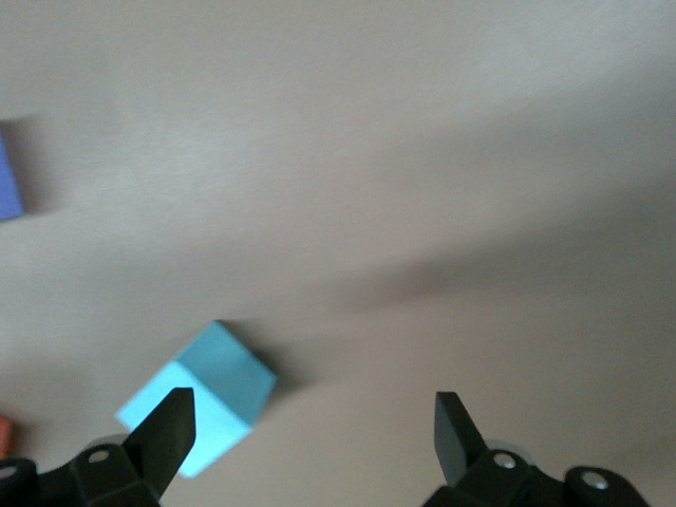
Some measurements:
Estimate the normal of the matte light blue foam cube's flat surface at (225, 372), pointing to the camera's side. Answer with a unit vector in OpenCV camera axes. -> (0.71, -0.66, -0.25)
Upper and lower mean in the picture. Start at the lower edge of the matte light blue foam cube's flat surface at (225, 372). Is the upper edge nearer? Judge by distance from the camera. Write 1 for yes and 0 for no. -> 0
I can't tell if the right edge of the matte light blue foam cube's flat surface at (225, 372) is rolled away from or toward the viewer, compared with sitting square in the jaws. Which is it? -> Away from the viewer.
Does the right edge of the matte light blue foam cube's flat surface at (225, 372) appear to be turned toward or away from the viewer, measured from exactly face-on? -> Away from the viewer.
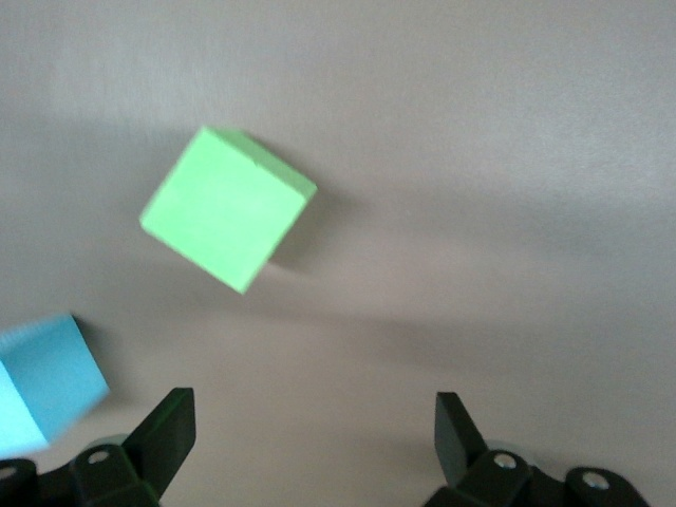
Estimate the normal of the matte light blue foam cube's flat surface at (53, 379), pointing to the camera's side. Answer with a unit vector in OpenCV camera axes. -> (0.95, -0.29, -0.14)
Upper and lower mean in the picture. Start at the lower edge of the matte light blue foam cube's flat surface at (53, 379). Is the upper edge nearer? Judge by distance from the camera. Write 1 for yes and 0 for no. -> 0
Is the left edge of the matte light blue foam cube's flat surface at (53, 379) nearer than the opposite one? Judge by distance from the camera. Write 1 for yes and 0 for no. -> 1
